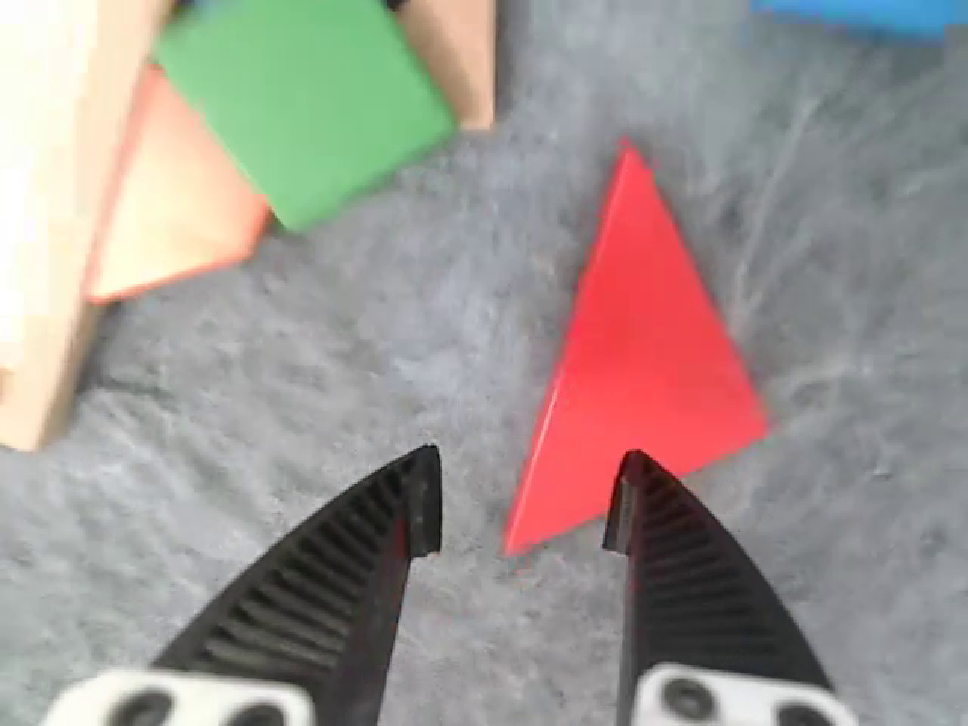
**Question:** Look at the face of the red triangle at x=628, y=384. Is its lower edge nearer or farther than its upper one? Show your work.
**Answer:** Normal (right, down, forward): [-0.01, 0.40, -0.92]
Result: Farther.

